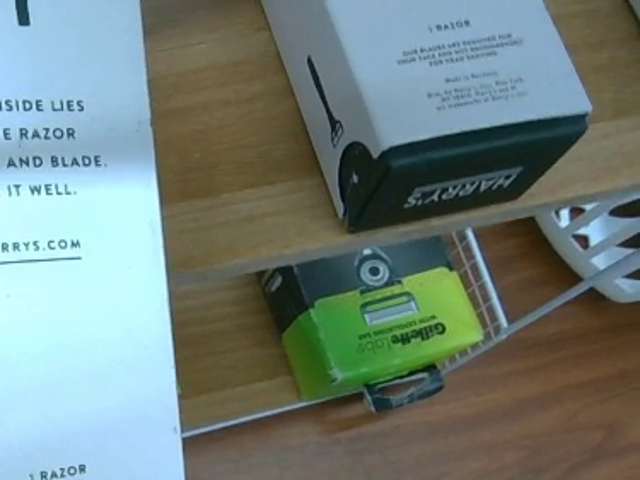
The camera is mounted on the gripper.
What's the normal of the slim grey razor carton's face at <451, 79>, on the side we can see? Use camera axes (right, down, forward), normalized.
x=0.28, y=-0.47, z=-0.84

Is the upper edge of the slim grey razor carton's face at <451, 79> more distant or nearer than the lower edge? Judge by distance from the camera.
More distant.

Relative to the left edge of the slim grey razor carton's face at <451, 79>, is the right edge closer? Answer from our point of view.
No.

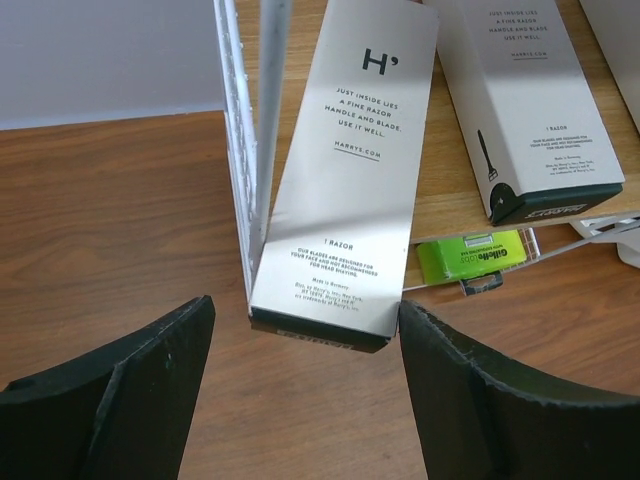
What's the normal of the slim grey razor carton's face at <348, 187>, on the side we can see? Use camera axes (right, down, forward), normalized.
x=0.15, y=-0.29, z=-0.94

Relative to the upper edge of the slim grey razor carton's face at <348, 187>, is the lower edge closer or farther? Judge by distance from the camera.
Closer.

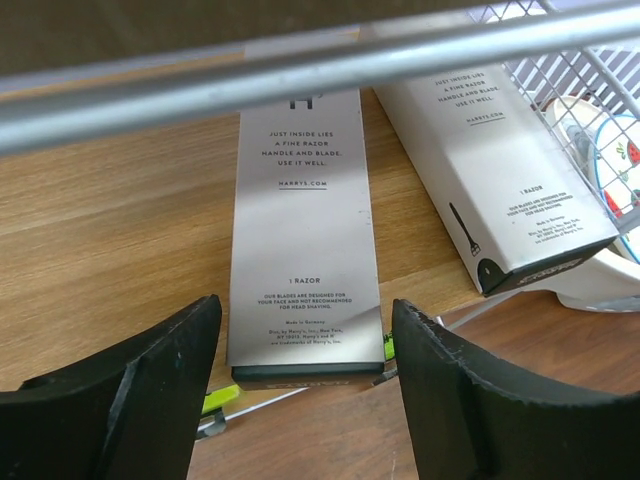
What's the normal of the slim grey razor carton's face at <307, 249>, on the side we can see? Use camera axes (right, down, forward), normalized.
x=0.07, y=-0.41, z=-0.91

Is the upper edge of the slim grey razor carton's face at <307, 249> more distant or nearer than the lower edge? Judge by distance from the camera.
More distant.

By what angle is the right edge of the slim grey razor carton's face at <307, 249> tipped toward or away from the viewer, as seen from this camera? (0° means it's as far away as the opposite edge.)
2° away.

